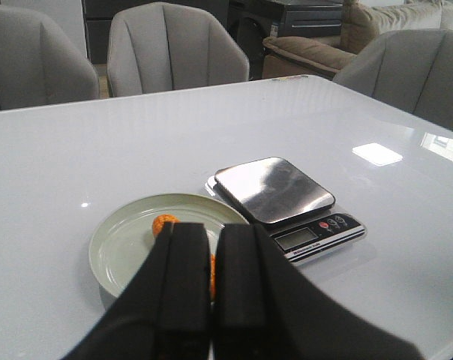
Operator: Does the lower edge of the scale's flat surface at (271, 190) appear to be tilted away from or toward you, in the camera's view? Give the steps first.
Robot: Normal (right, down, forward): (0.09, -0.83, -0.55)
Result: toward me
